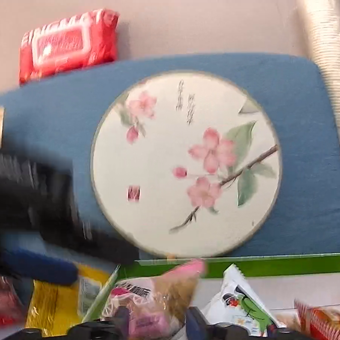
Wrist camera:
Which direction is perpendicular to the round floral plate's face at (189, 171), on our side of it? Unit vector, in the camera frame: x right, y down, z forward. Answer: [-0.17, 0.00, -0.99]
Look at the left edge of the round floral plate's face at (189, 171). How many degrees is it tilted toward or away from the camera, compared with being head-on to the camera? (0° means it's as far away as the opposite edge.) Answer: 6° away.
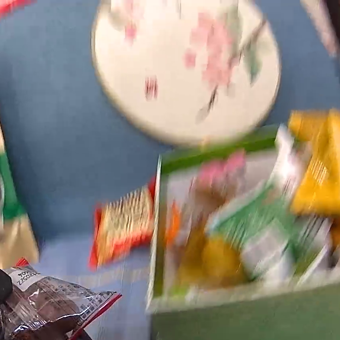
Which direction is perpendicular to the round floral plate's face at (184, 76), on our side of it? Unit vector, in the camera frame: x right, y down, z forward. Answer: [-0.03, 0.25, -0.97]
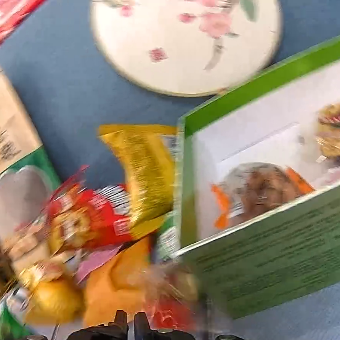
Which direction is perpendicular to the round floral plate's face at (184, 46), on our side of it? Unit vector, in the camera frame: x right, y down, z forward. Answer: [-0.12, 0.38, -0.92]
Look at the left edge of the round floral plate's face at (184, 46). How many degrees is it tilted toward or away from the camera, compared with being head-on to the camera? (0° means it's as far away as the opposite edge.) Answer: 4° away.
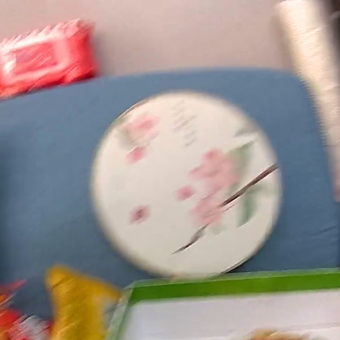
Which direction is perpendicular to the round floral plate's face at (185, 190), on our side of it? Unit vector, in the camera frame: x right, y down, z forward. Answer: [-0.02, -0.06, -1.00]
